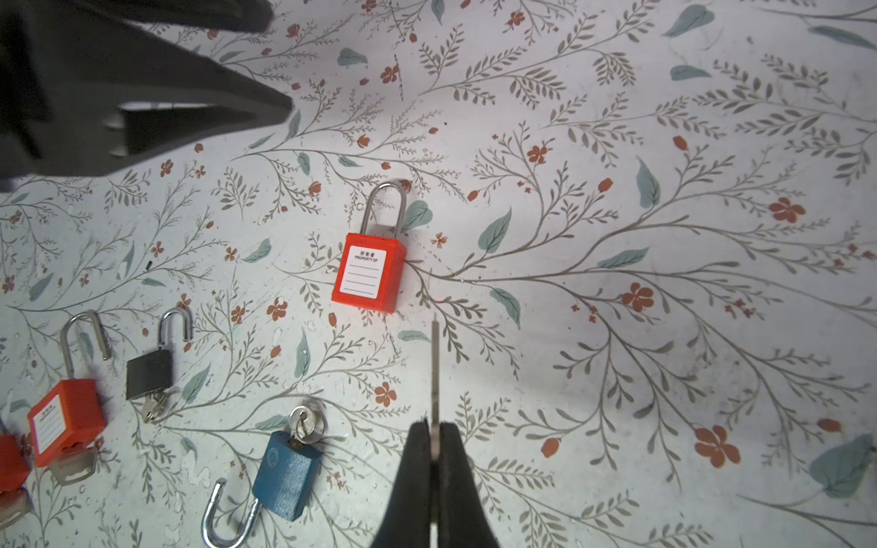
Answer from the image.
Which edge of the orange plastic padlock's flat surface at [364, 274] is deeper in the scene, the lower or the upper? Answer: Upper.
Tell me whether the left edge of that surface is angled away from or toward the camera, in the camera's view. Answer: Away.
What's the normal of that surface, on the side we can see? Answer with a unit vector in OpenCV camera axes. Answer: (-0.22, -0.22, -0.95)
